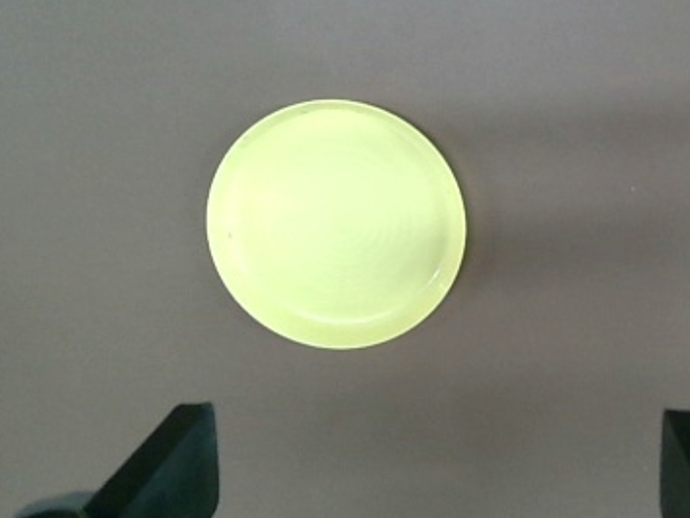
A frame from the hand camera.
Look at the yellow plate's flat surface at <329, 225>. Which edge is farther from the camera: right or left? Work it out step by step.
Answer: Normal (right, down, forward): (-0.19, 0.29, -0.94)
Result: Left.
